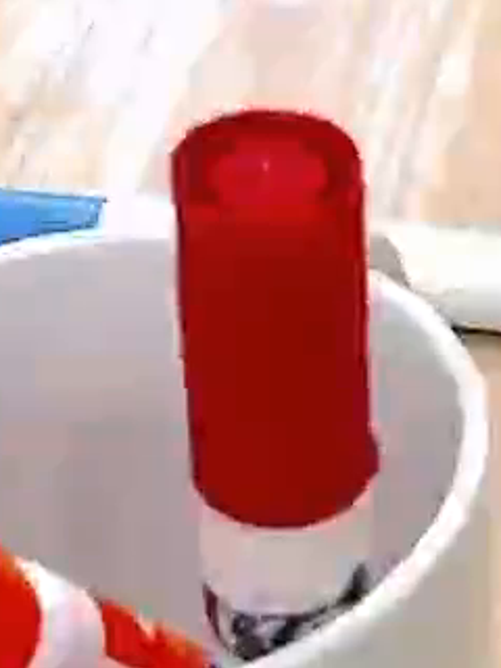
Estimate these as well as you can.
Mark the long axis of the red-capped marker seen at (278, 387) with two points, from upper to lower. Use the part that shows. (260, 110) and (297, 658)
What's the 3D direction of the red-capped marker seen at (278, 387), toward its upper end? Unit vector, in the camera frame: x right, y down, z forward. [-0.05, -0.67, -0.74]
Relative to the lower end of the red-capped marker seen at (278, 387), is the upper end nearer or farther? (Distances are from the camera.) nearer
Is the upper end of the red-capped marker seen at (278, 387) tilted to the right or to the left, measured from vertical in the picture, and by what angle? to the left by 4 deg
